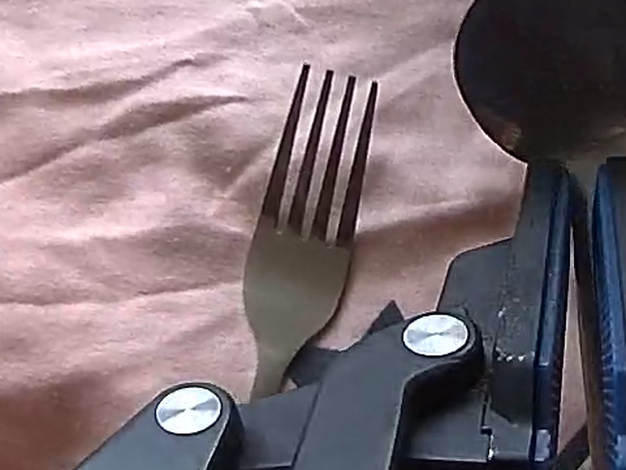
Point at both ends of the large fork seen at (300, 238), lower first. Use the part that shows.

(264, 403) and (344, 72)

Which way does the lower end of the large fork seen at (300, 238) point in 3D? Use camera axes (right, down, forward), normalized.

x=-0.23, y=0.91, z=-0.35

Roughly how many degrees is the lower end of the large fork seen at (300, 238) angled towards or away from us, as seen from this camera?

towards by 21°

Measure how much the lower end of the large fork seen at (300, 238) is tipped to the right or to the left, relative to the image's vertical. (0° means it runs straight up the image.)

left by 14°

